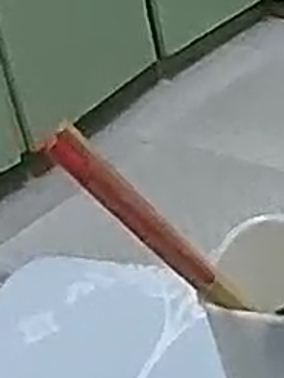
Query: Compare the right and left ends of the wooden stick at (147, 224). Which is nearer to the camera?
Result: left
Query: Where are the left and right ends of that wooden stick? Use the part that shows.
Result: (52, 132) and (244, 315)
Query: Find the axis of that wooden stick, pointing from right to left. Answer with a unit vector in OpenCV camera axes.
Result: [-0.65, -0.63, -0.42]
